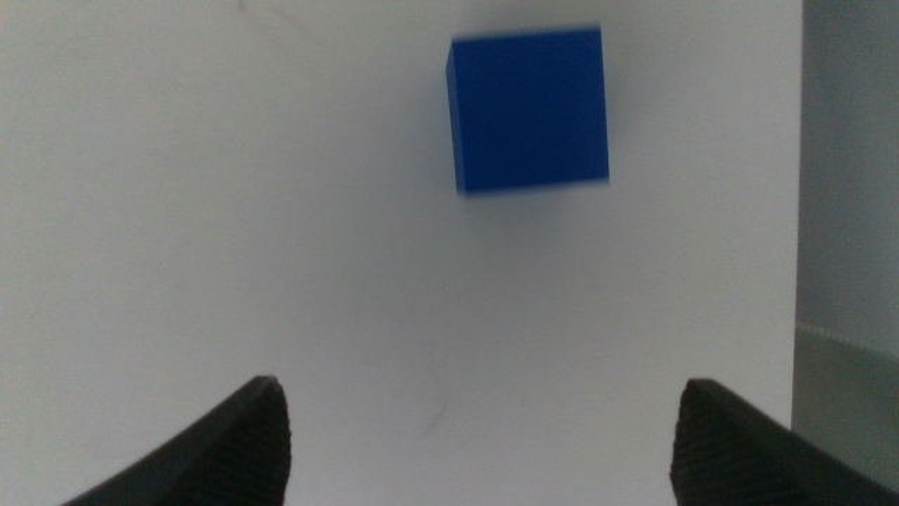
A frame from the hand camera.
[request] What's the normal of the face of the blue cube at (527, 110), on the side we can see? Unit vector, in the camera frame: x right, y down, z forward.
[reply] x=0.04, y=0.09, z=-1.00
